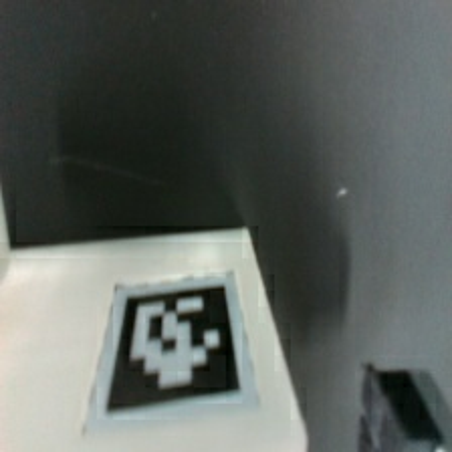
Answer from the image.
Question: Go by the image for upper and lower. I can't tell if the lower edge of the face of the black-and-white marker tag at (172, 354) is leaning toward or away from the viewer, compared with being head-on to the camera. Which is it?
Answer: toward

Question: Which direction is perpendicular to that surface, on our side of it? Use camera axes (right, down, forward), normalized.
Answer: [-0.01, -0.92, -0.40]

